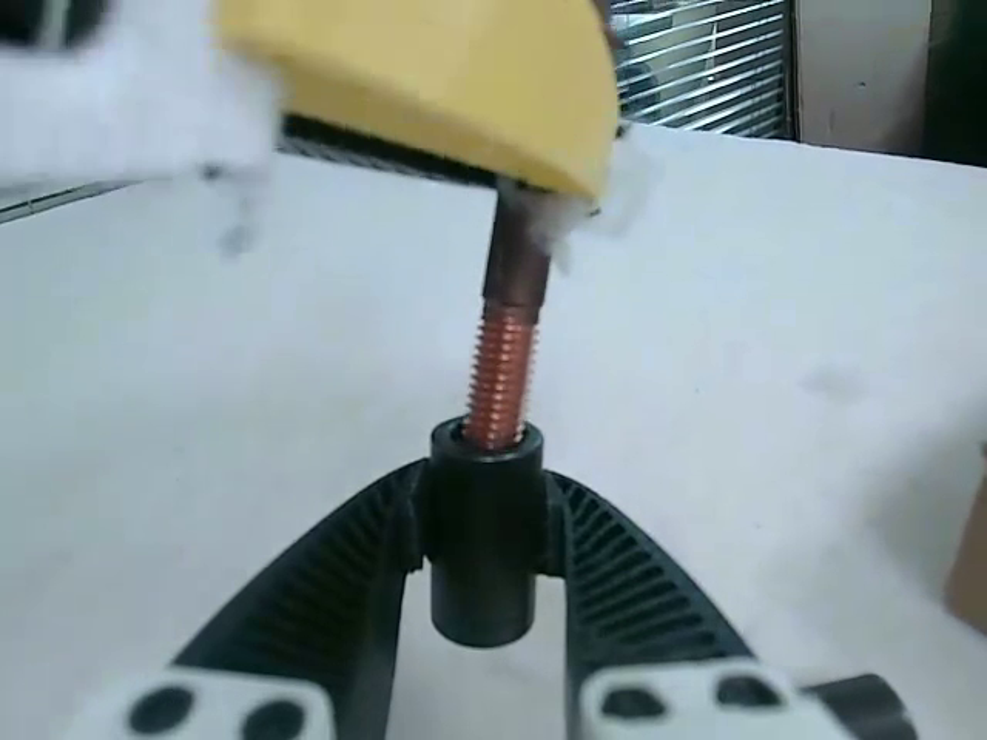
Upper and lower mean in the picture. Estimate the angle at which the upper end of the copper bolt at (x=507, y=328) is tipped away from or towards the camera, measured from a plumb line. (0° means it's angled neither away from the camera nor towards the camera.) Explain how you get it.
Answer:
Ends: upper (x=523, y=202); lower (x=493, y=451)
Axis, lower to upper (right, down, forward): (0.11, -0.98, -0.18)
Up: (-0.13, -0.82, -0.55)
Result: 23° away from the camera
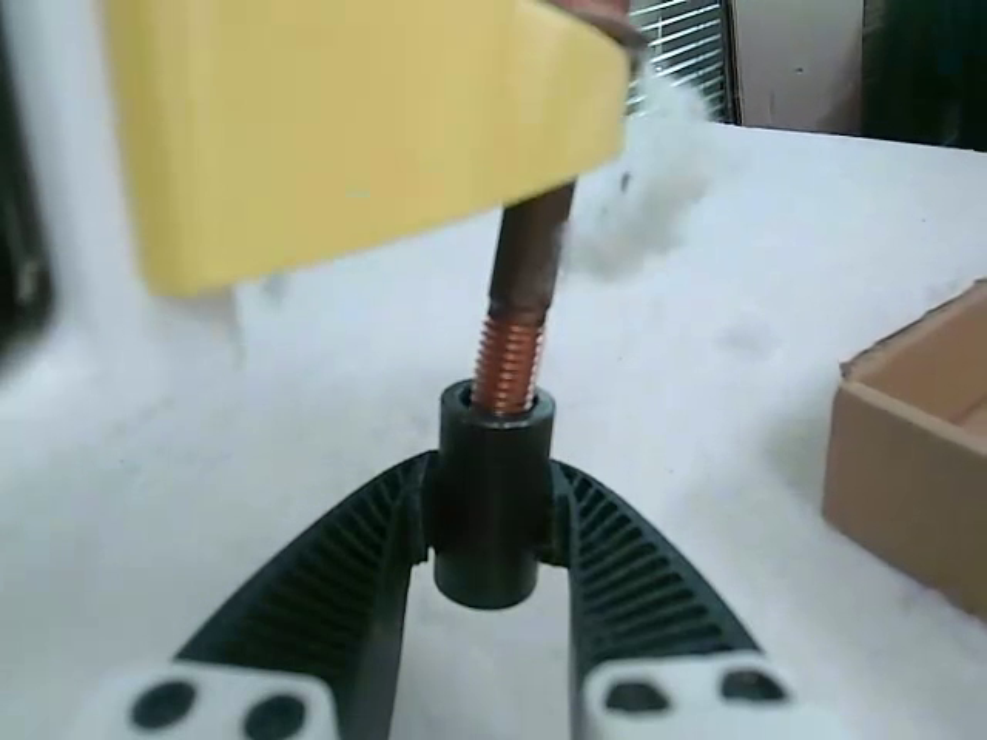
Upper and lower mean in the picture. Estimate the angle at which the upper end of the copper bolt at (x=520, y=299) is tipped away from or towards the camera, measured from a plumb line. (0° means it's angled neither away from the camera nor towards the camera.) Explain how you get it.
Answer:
Ends: upper (x=543, y=177); lower (x=497, y=415)
Axis, lower to upper (right, down, forward): (0.17, -0.91, -0.38)
Up: (-0.14, -0.82, -0.55)
Result: 11° away from the camera
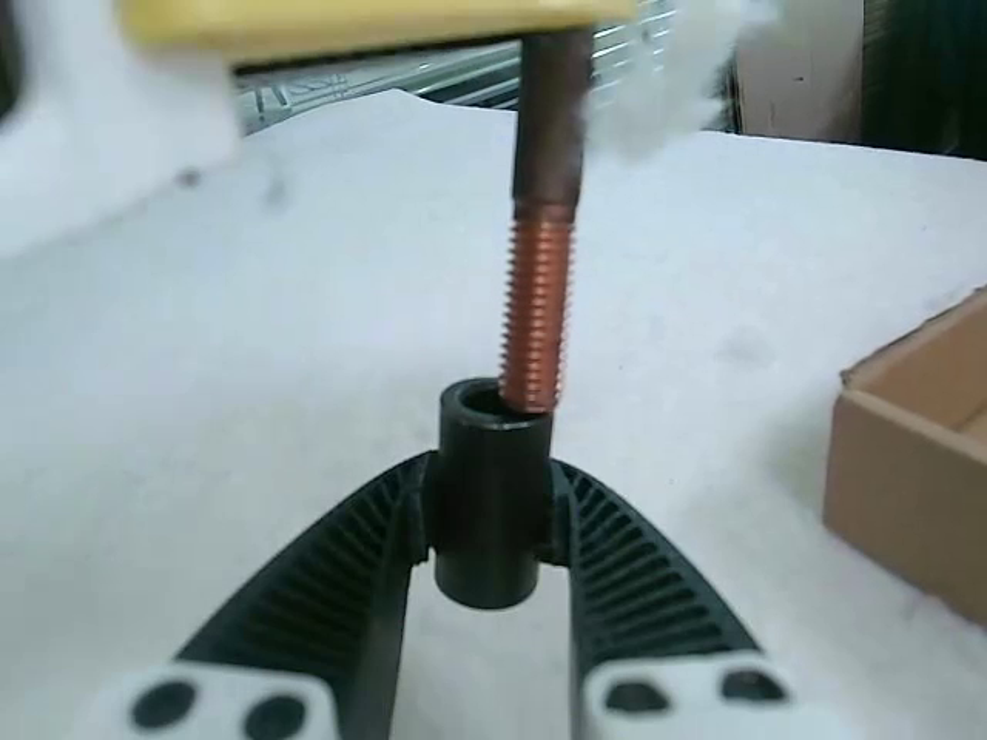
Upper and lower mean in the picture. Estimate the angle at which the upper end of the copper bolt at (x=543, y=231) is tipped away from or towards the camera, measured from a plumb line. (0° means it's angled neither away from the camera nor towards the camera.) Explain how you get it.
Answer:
Ends: upper (x=559, y=28); lower (x=529, y=413)
Axis, lower to upper (right, down, forward): (0.05, -0.94, -0.34)
Up: (-0.13, -0.83, -0.55)
Result: 14° away from the camera
